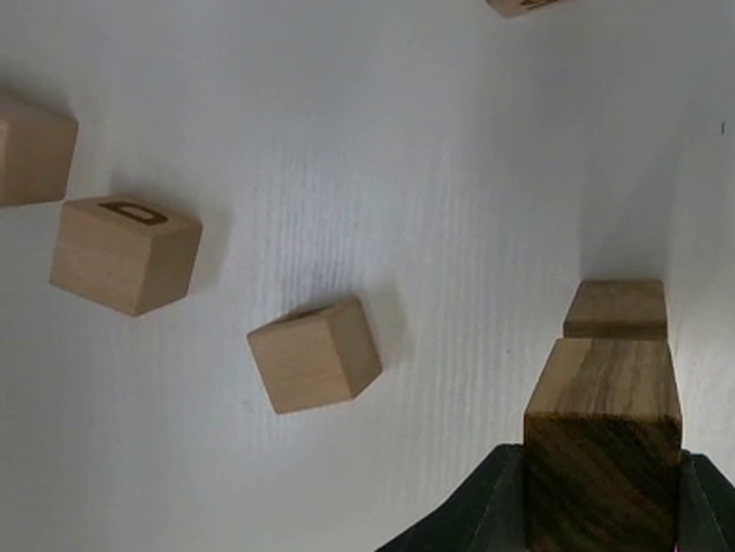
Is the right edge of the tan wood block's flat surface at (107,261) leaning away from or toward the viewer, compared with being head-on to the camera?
toward
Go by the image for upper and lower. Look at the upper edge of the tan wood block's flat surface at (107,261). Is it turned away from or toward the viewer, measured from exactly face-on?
toward
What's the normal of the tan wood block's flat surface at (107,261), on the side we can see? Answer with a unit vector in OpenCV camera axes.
[-0.31, 0.19, -0.93]
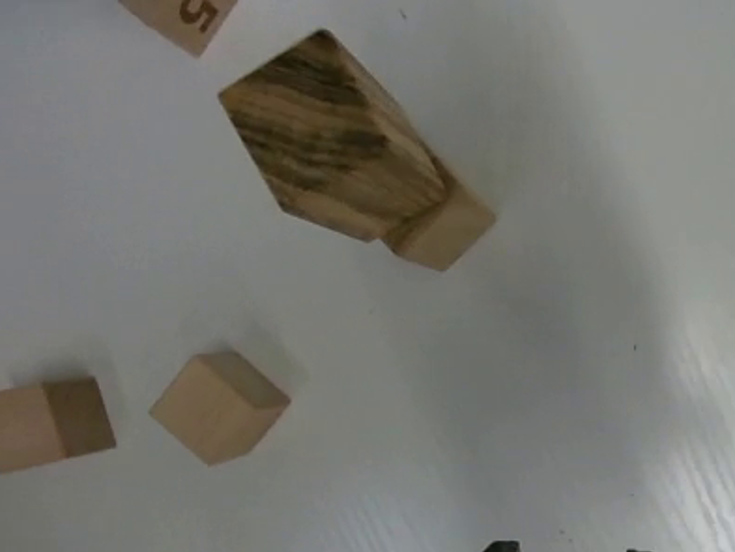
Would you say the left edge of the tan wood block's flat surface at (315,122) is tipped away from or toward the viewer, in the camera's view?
away
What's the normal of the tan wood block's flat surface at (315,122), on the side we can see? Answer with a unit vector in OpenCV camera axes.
[-0.29, -0.06, -0.95]
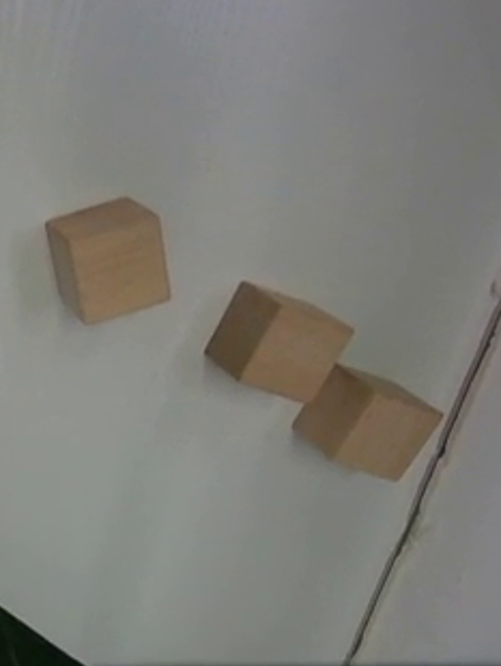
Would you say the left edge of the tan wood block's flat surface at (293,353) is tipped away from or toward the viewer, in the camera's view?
toward
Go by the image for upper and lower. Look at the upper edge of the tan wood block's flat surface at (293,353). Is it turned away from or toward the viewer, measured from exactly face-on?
toward
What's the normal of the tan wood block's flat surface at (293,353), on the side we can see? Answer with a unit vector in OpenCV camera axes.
[0.41, 0.34, -0.85]
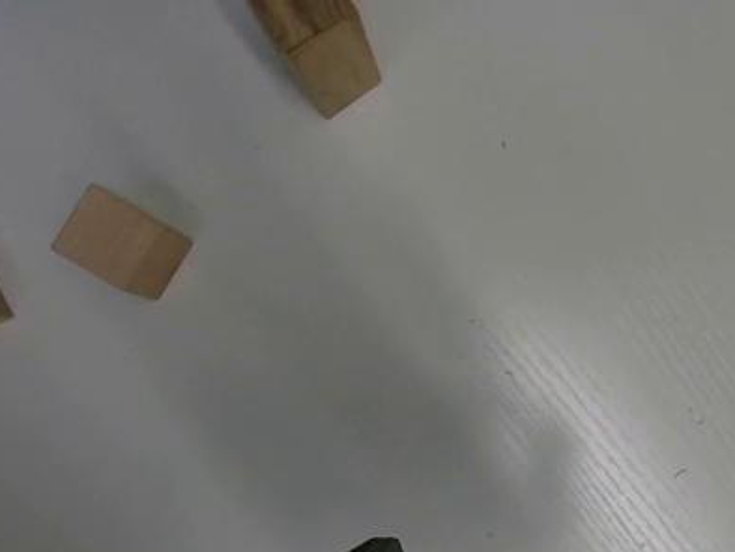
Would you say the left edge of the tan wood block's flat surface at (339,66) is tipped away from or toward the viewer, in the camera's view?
toward
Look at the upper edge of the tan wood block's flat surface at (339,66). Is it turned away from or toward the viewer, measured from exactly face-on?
toward
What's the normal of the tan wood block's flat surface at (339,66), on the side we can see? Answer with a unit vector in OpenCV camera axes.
[0.58, 0.78, -0.22]
